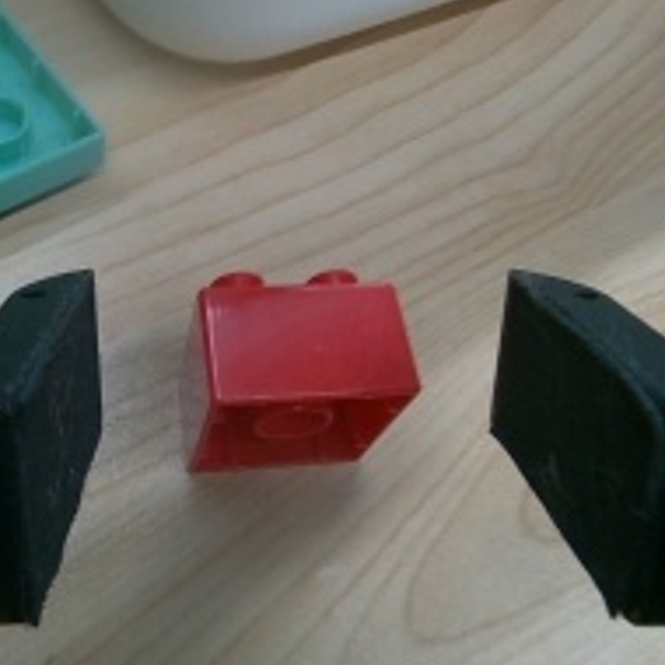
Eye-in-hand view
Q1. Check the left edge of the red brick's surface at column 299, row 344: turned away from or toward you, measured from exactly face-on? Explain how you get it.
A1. Normal (right, down, forward): x=0.27, y=-0.46, z=-0.85
Result: toward me

